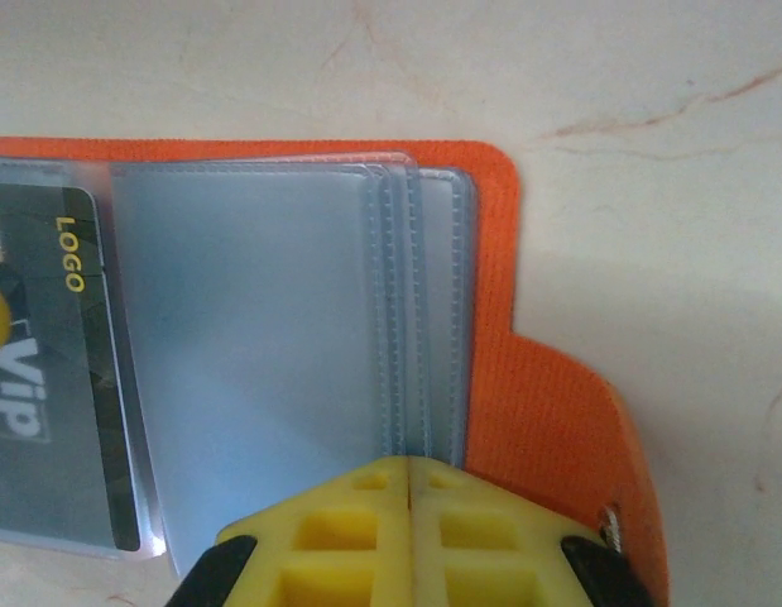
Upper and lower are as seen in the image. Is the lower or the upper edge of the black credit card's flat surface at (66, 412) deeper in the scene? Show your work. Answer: Normal (right, down, forward): [-0.28, 0.22, -0.94]
Result: the lower edge
